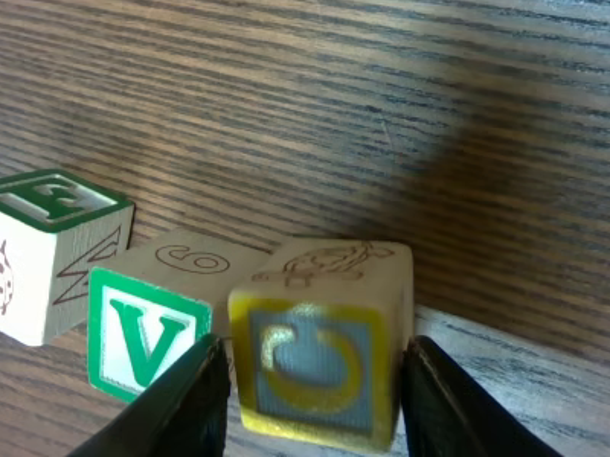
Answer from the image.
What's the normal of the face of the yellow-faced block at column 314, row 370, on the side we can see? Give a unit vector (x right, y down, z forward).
x=-0.27, y=0.27, z=-0.93
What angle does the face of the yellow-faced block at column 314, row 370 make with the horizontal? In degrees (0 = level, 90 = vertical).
5°.
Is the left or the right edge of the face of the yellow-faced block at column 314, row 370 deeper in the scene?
Left.
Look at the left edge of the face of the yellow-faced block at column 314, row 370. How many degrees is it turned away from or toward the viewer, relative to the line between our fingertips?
14° away.
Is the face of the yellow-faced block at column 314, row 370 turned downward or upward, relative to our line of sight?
Down.
